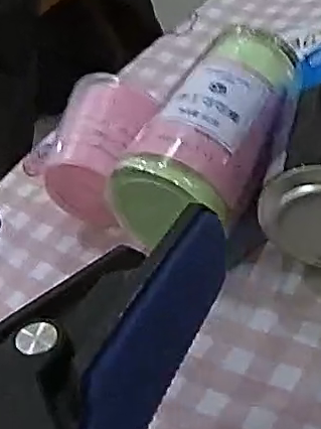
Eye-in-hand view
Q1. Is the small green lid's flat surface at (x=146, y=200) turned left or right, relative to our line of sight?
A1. Left.

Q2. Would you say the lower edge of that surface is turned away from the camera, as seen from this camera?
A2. Yes.

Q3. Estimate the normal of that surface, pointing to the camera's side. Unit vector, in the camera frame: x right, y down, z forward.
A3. [-0.49, 0.67, -0.56]

